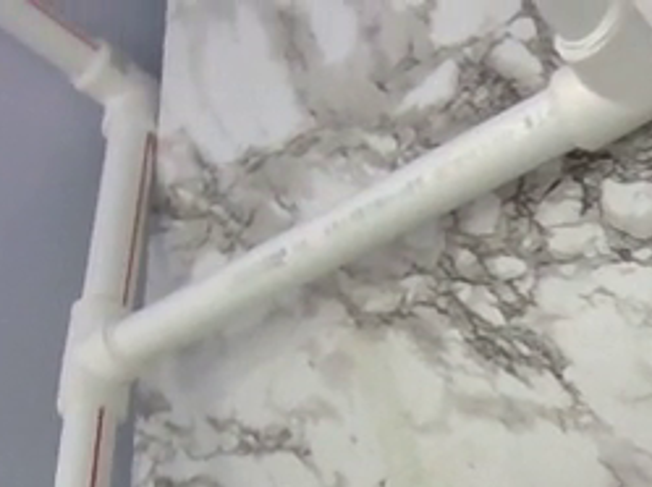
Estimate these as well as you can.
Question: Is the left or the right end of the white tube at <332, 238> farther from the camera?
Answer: Left

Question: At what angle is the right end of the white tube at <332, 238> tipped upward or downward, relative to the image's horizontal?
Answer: 27° up

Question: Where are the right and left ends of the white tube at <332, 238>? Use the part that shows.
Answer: <565, 118> and <86, 367>

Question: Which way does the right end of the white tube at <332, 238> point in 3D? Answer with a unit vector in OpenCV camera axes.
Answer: x=0.68, y=-0.38, z=-0.62

